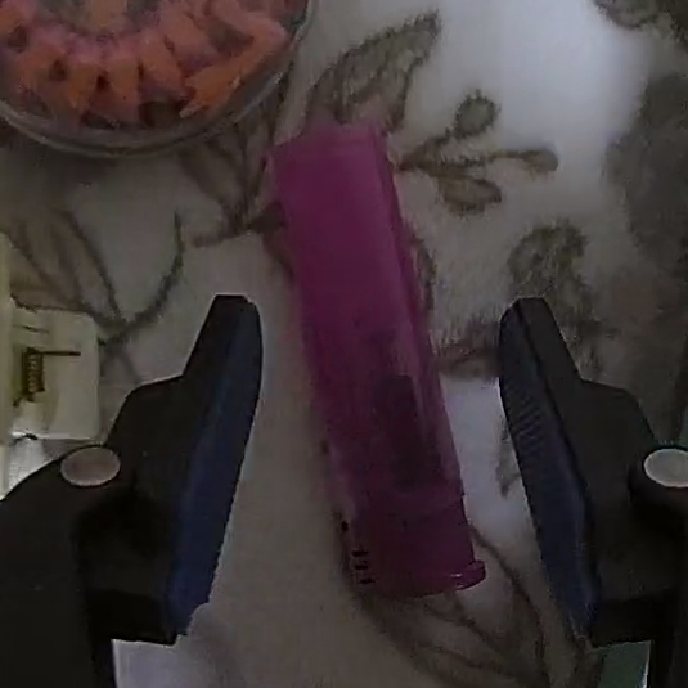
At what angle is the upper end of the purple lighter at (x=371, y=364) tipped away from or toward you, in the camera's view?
toward by 3°
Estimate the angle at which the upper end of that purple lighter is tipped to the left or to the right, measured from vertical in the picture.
left by 12°
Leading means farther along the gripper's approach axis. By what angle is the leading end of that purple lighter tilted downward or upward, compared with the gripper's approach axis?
up by 60°
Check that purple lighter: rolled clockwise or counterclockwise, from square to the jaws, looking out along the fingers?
CCW
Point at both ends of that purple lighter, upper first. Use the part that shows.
(x=324, y=126) and (x=421, y=598)
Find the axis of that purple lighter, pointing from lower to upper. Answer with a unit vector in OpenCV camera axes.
(-0.19, -0.98, -0.02)
